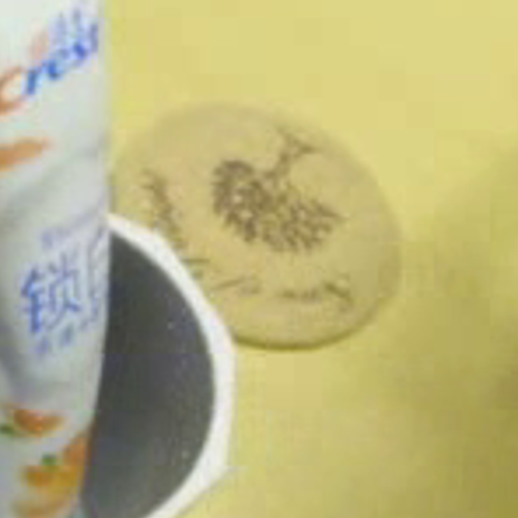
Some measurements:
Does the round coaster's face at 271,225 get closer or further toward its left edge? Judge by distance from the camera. Closer.
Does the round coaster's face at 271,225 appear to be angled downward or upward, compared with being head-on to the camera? Up.
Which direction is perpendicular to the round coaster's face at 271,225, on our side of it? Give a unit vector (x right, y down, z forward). (0.31, -0.56, -0.77)
